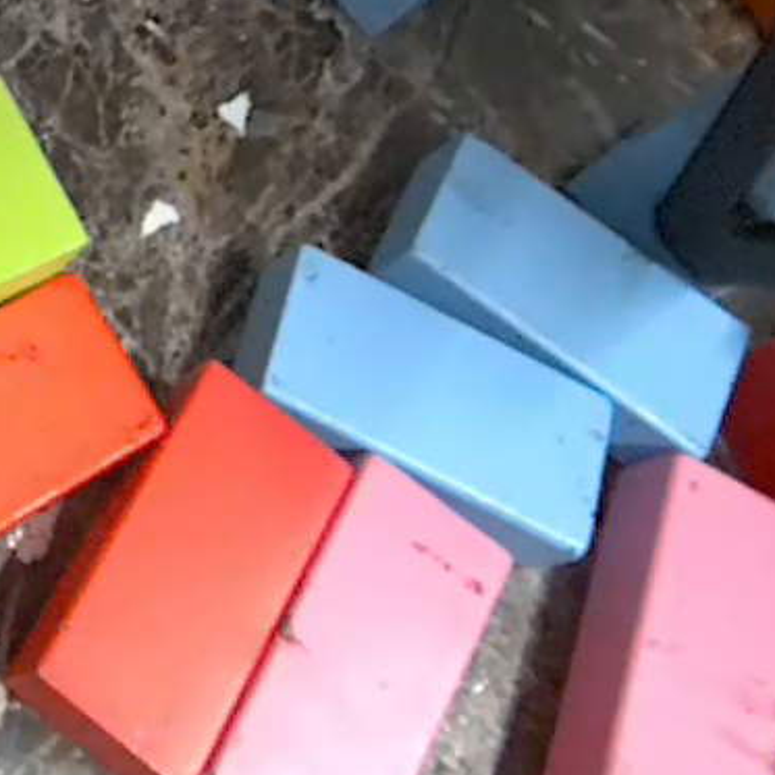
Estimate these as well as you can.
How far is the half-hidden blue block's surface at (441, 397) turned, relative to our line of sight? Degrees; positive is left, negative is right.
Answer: -36
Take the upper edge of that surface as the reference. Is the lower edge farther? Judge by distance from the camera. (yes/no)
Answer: no
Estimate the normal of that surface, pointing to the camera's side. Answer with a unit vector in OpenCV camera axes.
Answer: [0.53, -0.29, -0.79]
